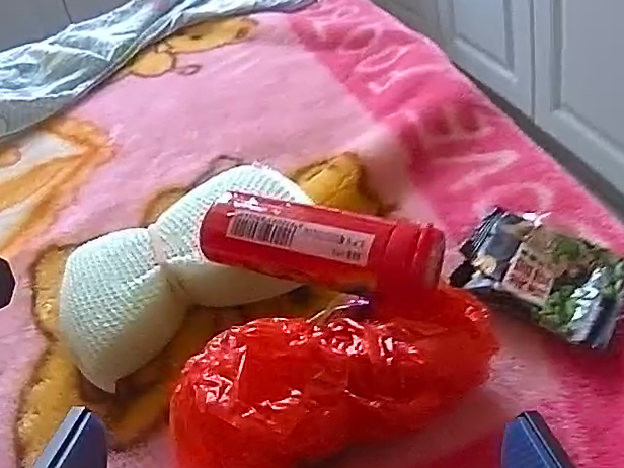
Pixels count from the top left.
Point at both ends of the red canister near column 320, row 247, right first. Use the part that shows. column 440, row 270 and column 201, row 224
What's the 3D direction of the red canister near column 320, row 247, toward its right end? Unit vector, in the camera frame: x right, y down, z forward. [0.91, 0.17, -0.39]
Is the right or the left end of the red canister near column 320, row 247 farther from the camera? left
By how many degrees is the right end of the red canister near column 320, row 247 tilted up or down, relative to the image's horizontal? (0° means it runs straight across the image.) down by 11 degrees
